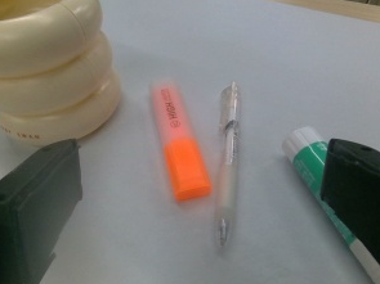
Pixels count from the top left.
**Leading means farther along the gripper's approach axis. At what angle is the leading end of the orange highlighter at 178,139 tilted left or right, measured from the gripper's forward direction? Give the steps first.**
Ends: upper 161,81; lower 195,198
Axis, lower to upper (right, down, forward): (-0.24, -0.72, 0.65)
Fingers: (-0.05, -0.34, 0.94)
Result: Left by 13°

